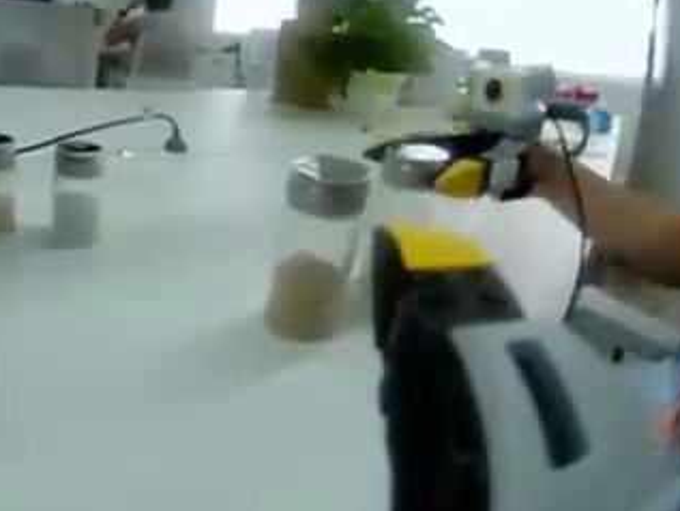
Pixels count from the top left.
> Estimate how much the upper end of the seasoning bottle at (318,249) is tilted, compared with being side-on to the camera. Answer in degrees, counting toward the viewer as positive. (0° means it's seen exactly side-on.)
29
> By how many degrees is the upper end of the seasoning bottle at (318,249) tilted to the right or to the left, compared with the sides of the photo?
right by 10 deg
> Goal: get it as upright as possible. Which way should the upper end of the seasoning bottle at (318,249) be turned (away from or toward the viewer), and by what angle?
turn it away from the viewer by 1 deg
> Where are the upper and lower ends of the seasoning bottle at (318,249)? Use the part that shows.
(331,156) and (299,340)
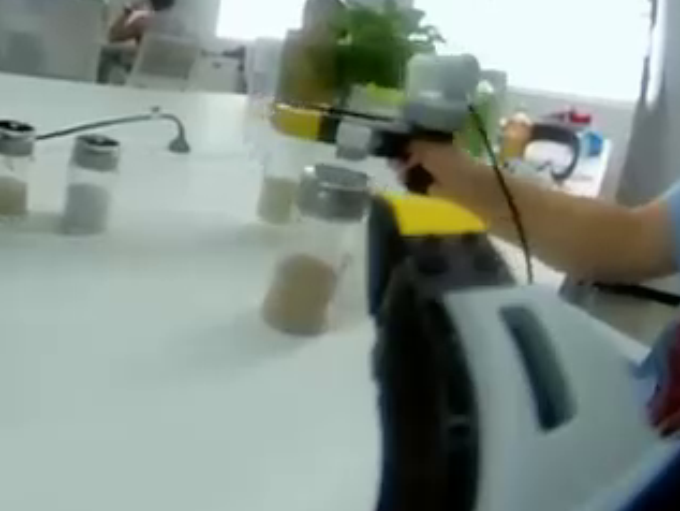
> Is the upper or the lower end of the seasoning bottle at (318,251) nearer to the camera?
upper
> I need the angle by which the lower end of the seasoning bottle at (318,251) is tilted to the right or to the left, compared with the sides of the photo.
left by 19 deg
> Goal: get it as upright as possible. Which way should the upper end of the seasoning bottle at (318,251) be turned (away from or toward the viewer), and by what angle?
turn it away from the viewer by 2 deg
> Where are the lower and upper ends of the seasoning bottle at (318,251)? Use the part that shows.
(286,332) and (343,166)
